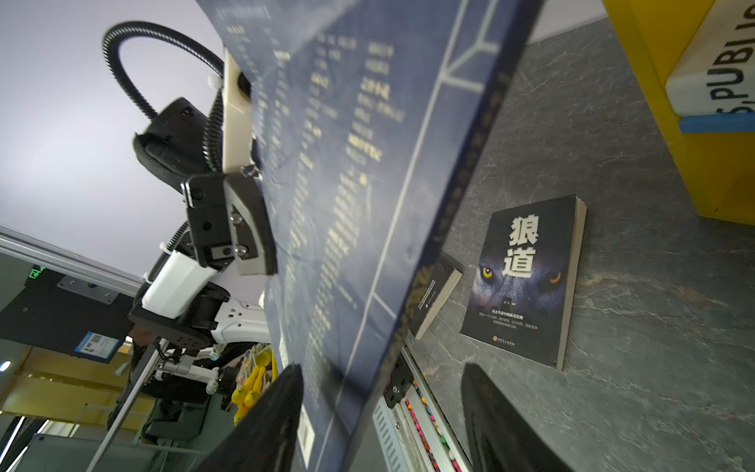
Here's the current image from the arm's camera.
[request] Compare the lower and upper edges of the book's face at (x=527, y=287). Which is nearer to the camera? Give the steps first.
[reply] Normal (right, down, forward): (-0.82, -0.41, -0.40)
Result: the lower edge
